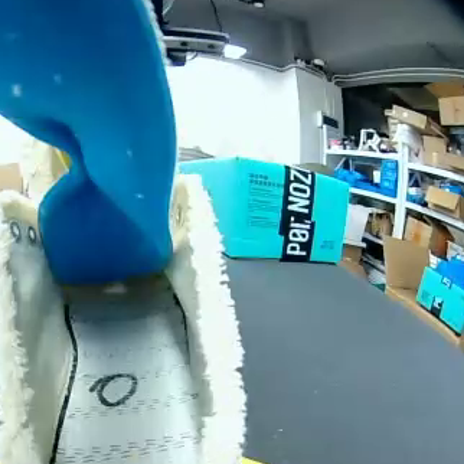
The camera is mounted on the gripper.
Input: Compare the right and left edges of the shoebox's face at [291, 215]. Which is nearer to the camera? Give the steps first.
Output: Normal (right, down, forward): (0.43, 0.20, -0.88)
Result: left
